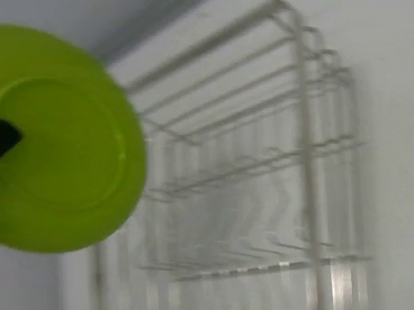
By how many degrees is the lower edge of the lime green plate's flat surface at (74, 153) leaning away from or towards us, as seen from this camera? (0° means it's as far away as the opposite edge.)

towards us by 8 degrees

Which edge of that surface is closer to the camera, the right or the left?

the left edge

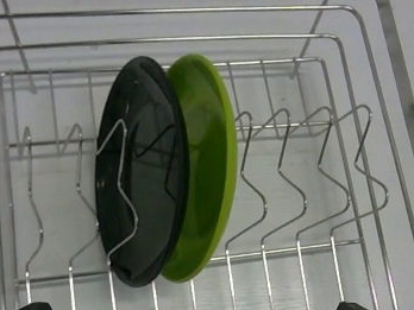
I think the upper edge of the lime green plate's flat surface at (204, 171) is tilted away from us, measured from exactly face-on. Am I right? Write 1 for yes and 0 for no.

1

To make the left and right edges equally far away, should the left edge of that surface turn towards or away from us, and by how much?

turn it towards us by 63 degrees

